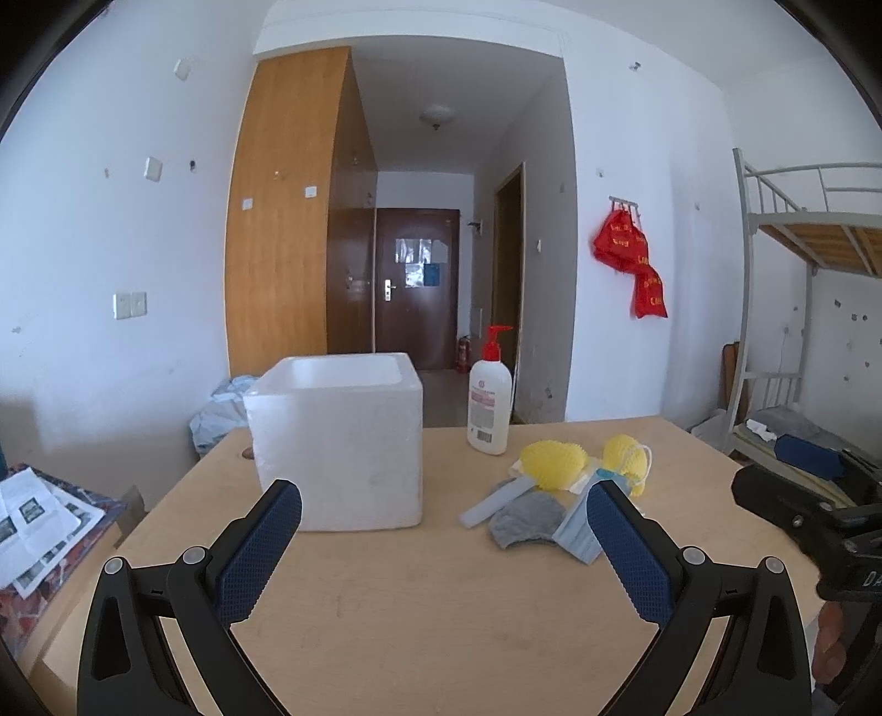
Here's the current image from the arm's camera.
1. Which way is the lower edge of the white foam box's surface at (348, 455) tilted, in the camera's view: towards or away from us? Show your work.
Normal (right, down, forward): [0.18, 0.20, -0.96]
Result: away
